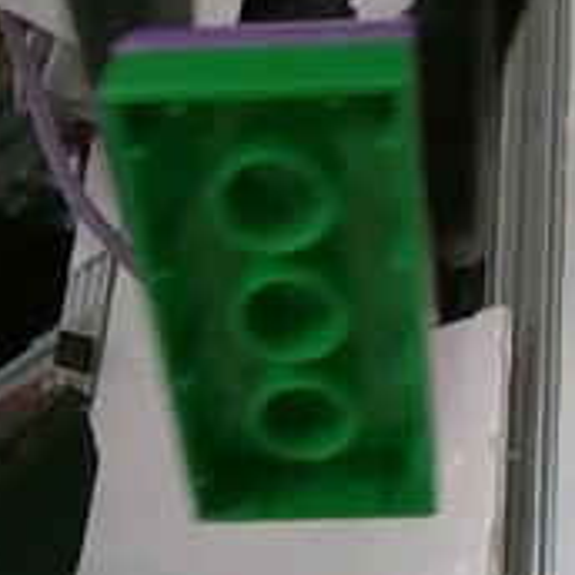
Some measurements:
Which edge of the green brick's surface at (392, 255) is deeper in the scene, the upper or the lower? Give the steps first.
Normal (right, down, forward): (-0.08, 0.57, -0.82)
Result: Lower
